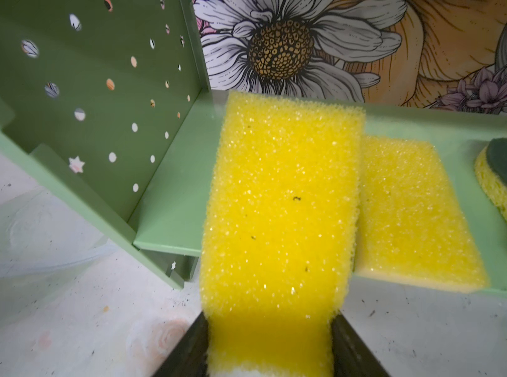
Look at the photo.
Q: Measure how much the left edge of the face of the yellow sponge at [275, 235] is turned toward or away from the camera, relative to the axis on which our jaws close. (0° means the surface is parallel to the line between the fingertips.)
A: 2° away
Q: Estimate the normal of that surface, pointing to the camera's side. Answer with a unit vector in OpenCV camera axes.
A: [-0.11, -0.25, -0.96]
